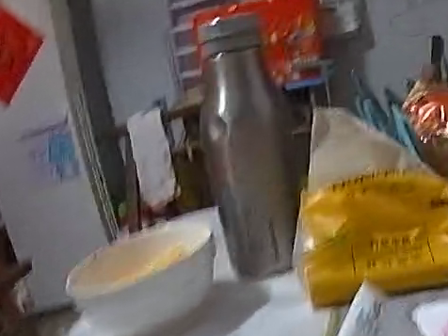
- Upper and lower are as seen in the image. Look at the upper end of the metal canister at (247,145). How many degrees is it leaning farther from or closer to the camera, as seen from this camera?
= 0°.
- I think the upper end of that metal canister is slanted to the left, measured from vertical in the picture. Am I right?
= Yes.
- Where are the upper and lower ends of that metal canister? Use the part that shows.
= (230,16) and (271,274)
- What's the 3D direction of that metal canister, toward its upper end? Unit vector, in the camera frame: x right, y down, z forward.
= x=-0.20, y=-0.98, z=-0.04
